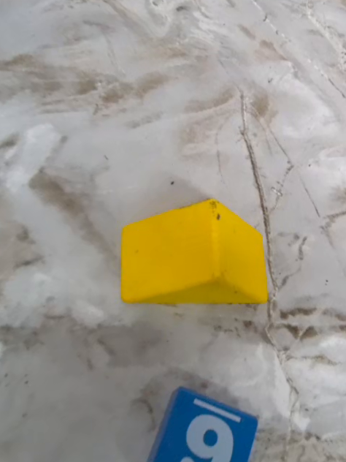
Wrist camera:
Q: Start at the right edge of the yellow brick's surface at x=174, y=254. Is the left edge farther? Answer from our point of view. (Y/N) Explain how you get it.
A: Normal (right, down, forward): [-0.57, -0.29, -0.77]
Result: Y
